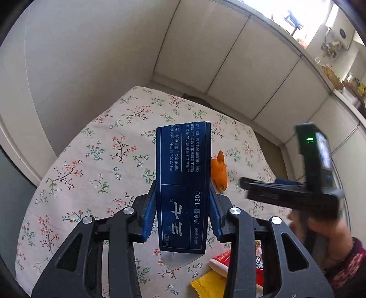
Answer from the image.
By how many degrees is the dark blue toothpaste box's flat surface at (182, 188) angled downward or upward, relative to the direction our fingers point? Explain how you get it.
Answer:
Normal (right, down, forward): x=-0.17, y=-0.06, z=-0.98
Fingers: x=-0.01, y=-0.26, z=0.97
Result: up by 18 deg
